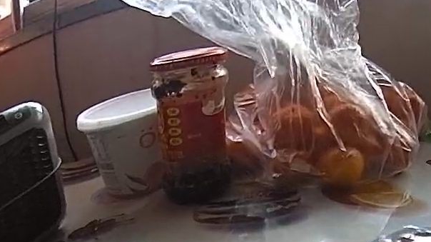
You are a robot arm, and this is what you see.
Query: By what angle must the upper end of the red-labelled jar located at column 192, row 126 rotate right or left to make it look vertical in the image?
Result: turn it right by 3 degrees
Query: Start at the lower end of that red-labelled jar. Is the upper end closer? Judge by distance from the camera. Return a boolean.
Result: true
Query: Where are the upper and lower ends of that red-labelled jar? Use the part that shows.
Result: column 190, row 50 and column 198, row 203
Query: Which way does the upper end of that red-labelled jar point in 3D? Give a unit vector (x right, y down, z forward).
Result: [-0.08, -0.96, -0.28]
